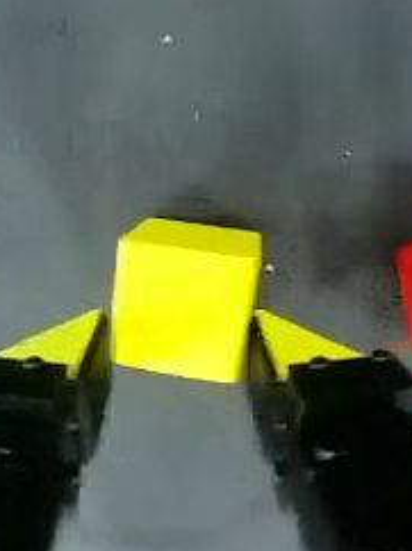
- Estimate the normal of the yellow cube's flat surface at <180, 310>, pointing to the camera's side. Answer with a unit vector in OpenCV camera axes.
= [-0.06, 0.28, -0.96]
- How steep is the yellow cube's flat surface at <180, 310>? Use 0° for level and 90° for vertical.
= 2°
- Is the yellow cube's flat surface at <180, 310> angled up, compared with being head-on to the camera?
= no
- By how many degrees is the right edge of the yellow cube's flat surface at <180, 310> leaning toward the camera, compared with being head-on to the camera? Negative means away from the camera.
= 7
